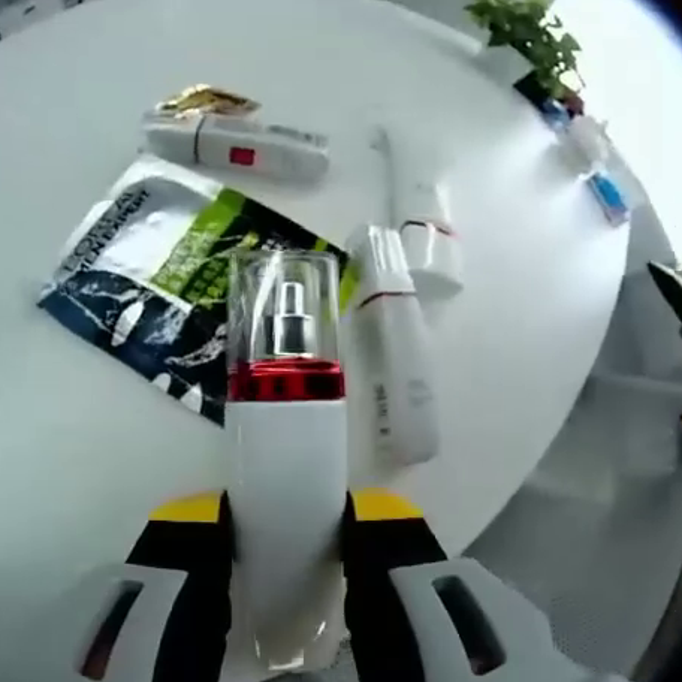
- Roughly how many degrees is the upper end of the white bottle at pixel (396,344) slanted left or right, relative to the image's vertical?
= Left by 10 deg
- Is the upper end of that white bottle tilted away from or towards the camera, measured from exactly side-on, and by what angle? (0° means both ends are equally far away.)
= Away by 13 deg
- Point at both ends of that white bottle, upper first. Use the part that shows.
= (368,225) and (411,465)
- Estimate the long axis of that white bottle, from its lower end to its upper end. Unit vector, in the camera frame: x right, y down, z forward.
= [-0.14, -0.96, 0.23]
